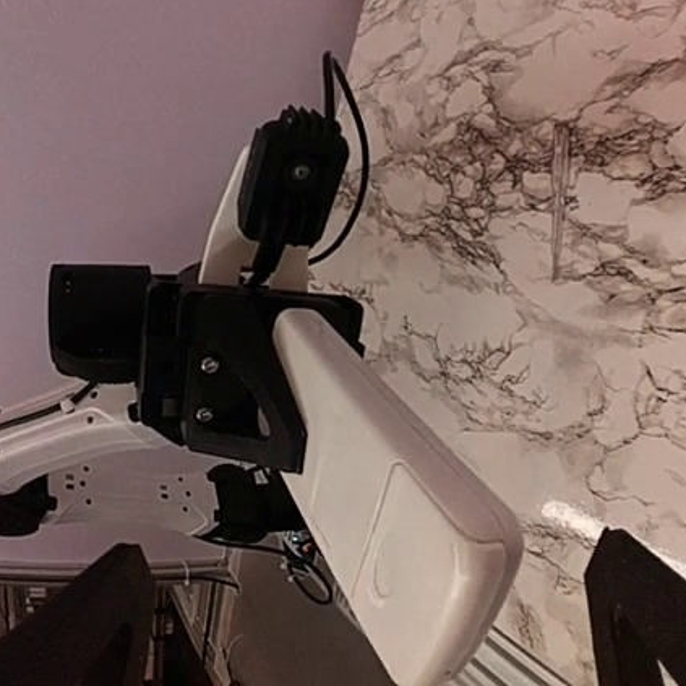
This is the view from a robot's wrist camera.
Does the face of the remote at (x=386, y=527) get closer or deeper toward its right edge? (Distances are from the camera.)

closer

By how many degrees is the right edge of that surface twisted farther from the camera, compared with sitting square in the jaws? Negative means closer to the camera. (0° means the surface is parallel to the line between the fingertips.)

-62

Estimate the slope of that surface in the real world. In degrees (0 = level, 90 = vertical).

7 degrees

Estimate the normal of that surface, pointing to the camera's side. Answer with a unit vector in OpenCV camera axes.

x=-0.90, y=-0.05, z=-0.44

